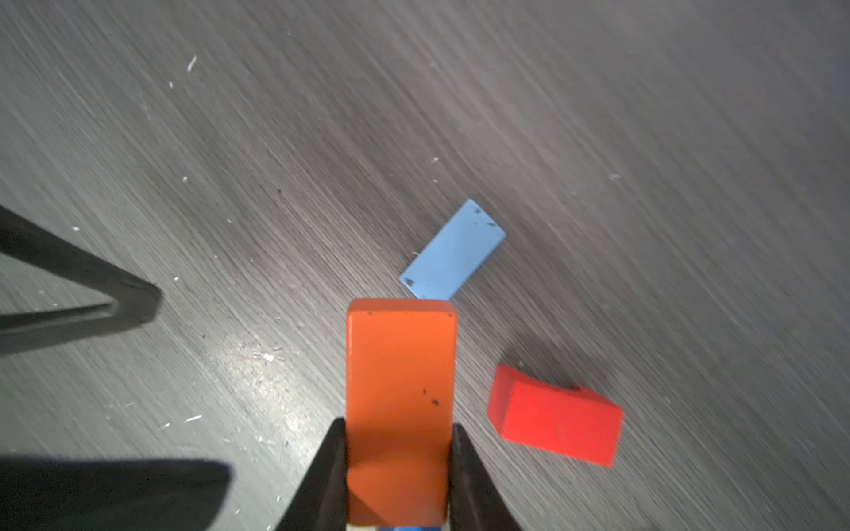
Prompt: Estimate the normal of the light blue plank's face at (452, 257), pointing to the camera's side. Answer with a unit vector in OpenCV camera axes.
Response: x=0.03, y=-0.08, z=-1.00

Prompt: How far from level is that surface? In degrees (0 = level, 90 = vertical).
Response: 4 degrees.

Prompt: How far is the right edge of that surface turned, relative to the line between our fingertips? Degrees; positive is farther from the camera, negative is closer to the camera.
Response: -2

